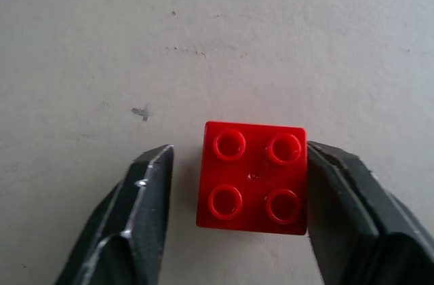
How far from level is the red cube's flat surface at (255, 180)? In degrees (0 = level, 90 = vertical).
5 degrees
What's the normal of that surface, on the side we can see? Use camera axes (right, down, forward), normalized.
(-0.02, -0.11, -0.99)
